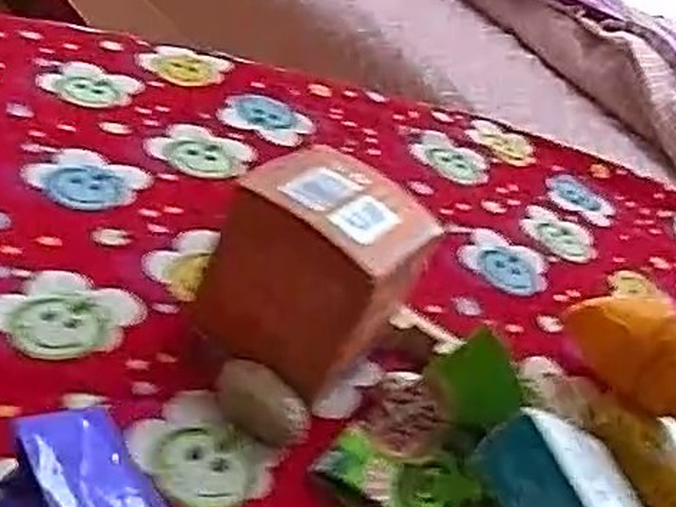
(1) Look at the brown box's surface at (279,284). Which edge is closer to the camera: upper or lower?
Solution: Upper
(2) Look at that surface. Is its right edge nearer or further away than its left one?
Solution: Nearer
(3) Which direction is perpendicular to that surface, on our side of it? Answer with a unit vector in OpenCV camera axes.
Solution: x=-0.43, y=0.26, z=-0.86
